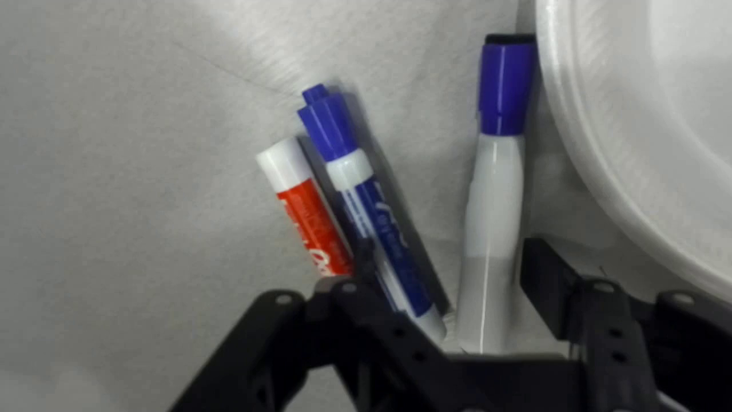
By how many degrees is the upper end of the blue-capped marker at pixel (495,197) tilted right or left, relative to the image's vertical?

5° right

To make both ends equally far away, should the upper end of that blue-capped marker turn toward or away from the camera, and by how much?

turn it 22° away from the camera

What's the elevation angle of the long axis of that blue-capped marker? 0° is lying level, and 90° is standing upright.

1°

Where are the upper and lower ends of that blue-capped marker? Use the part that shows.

(509,34) and (481,354)

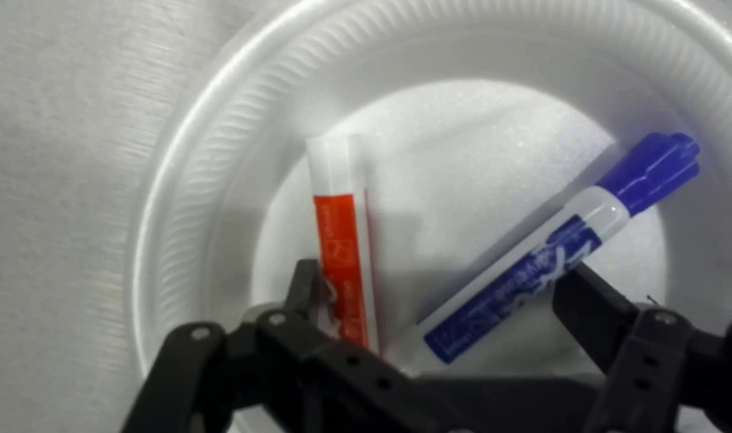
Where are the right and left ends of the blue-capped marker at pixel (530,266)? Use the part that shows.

(690,137) and (397,373)

